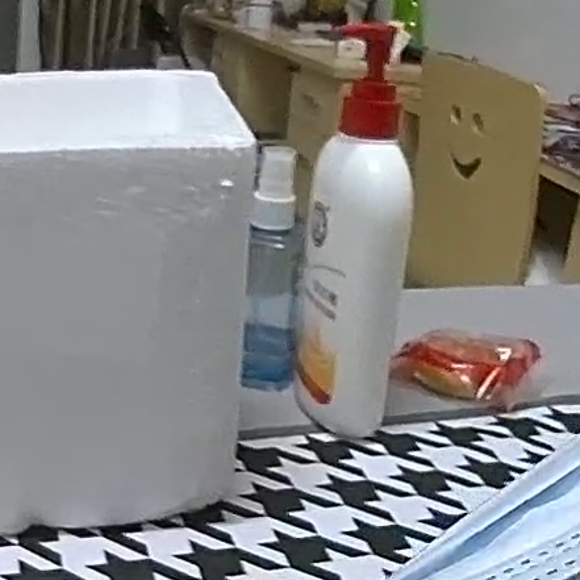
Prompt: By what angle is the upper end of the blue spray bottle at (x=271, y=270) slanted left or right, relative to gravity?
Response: Left by 1 degree

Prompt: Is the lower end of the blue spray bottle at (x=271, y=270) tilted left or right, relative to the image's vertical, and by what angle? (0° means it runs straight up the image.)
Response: Left by 3 degrees

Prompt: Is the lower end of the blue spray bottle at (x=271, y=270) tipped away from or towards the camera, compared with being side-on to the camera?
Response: Away

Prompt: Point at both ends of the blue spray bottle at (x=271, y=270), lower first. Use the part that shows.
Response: (x=265, y=394) and (x=279, y=146)

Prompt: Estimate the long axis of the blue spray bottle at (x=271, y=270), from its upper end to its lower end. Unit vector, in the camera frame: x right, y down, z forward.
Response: x=-0.06, y=0.96, z=0.27

